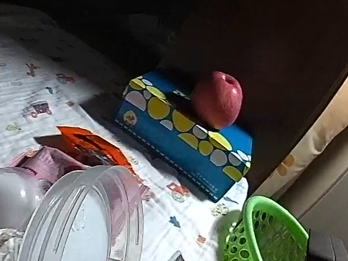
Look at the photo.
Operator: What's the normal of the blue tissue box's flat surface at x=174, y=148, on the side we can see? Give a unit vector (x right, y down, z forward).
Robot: (-0.32, 0.37, -0.87)
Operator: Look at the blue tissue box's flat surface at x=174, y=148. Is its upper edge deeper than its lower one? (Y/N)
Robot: N
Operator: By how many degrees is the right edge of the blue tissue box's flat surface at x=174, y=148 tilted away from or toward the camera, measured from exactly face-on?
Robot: 20 degrees toward
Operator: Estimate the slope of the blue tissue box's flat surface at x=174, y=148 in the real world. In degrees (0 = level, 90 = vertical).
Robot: 82 degrees
